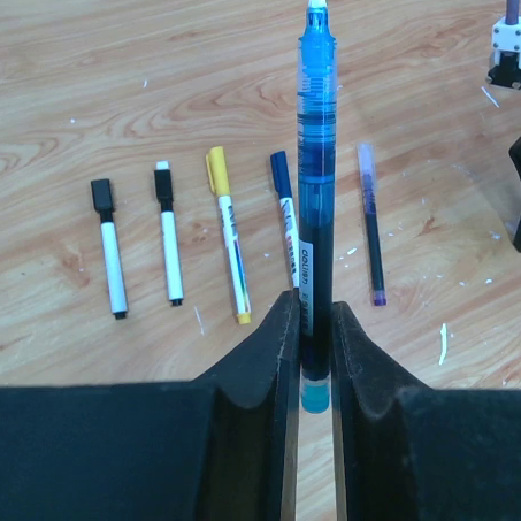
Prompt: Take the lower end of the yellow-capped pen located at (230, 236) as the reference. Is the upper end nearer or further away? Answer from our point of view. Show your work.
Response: Ends: upper (213, 147); lower (248, 323)
Axis, lower to upper (right, down, forward): x=-0.20, y=-0.96, z=0.21
Result: further away

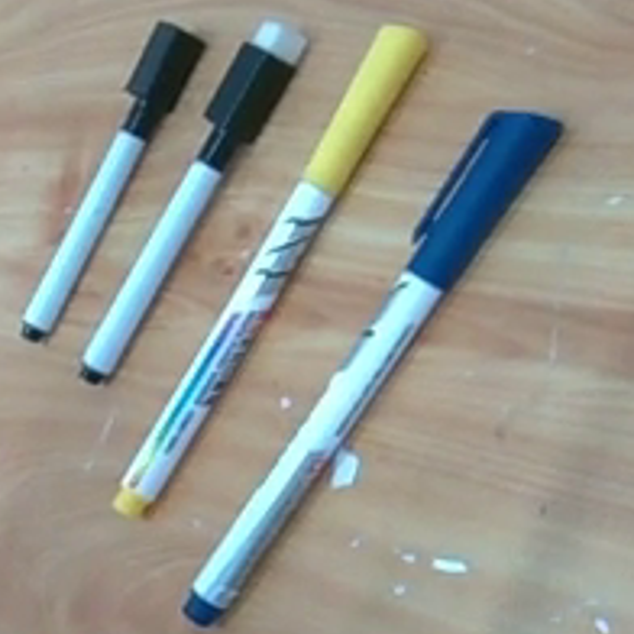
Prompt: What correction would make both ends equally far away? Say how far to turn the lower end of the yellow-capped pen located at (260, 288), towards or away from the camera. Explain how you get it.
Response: Ends: lower (125, 515); upper (413, 29)
Axis, upper to lower (right, down, forward): x=-0.51, y=0.86, z=0.04
Result: turn it 2 deg towards the camera

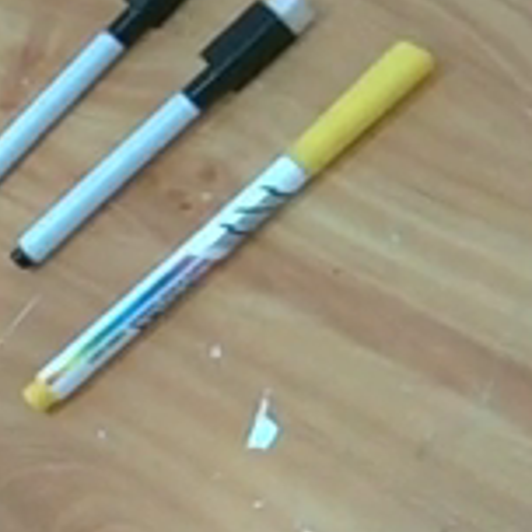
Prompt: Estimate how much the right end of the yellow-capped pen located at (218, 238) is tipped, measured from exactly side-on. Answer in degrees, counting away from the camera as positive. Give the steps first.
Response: Ends: right (426, 51); left (32, 404)
Axis, left to right (right, down, forward): x=0.73, y=-0.68, z=-0.02
Result: -2

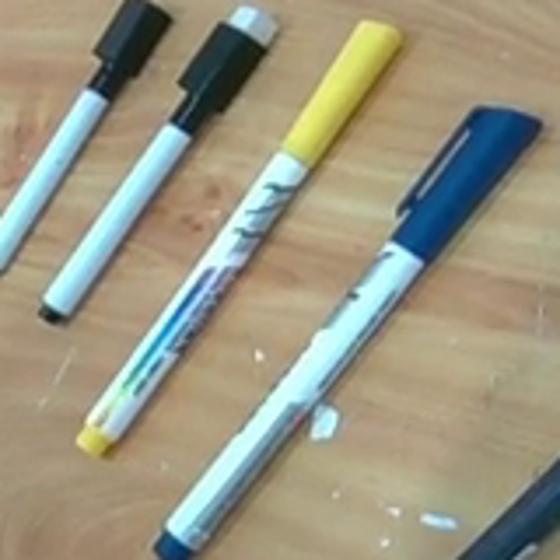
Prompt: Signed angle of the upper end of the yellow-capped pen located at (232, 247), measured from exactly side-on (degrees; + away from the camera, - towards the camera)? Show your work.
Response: Ends: upper (388, 24); lower (87, 453)
Axis, lower to upper (right, down, forward): x=0.56, y=-0.83, z=0.02
Result: 1

